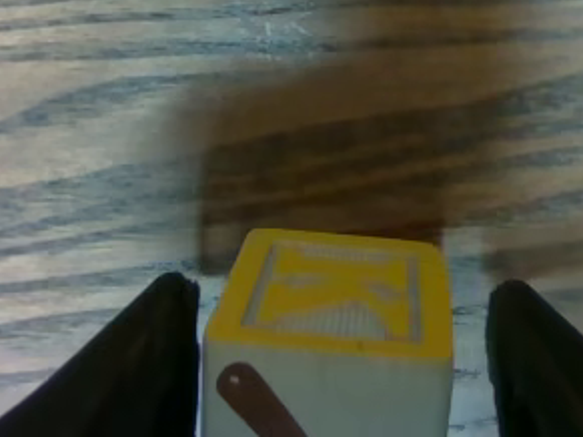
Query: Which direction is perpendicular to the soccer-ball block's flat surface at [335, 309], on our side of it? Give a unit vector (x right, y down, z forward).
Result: x=0.03, y=-0.89, z=-0.46
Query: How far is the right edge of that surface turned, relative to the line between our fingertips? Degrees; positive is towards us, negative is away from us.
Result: -4
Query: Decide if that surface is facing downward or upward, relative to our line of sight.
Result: Up
